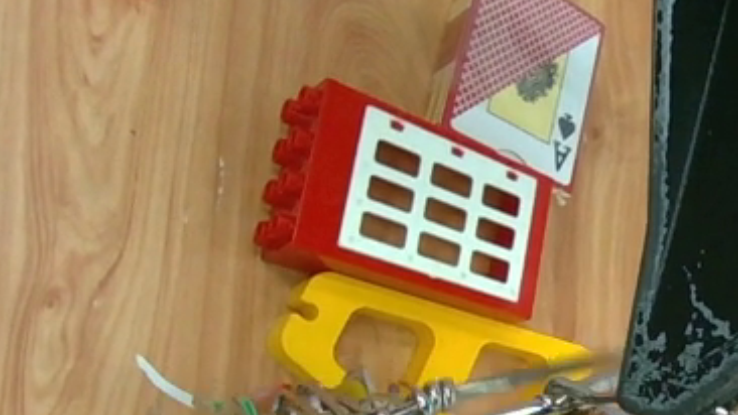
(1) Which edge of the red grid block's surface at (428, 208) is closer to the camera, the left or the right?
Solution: Left.
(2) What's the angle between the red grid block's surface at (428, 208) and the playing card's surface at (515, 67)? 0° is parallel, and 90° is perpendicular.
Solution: 1 degree.
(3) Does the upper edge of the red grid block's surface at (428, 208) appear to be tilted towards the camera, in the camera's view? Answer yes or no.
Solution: No.
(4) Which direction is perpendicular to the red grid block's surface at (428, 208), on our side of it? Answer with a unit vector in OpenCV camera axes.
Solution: (0.39, -0.21, -0.90)
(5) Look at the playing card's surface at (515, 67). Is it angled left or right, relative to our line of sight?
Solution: Right.
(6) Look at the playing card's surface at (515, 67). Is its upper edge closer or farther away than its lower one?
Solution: Farther away.
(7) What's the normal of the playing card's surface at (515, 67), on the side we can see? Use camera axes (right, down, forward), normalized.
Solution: (0.40, -0.21, -0.89)
